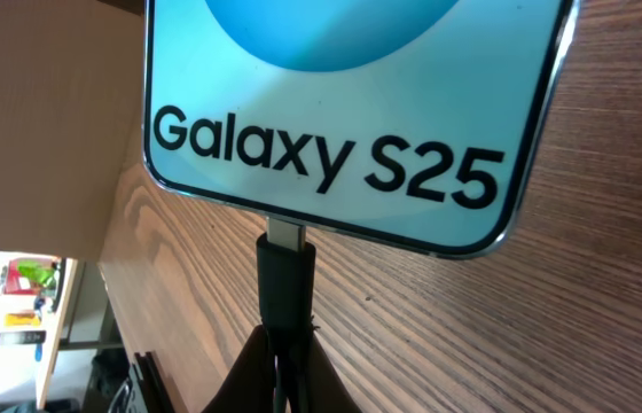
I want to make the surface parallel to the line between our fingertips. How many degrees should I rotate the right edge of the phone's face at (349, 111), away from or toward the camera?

Turn it 23 degrees away from the camera

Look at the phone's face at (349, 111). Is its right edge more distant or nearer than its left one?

Nearer

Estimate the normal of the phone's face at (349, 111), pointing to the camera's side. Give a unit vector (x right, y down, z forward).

[-0.31, 0.19, -0.93]

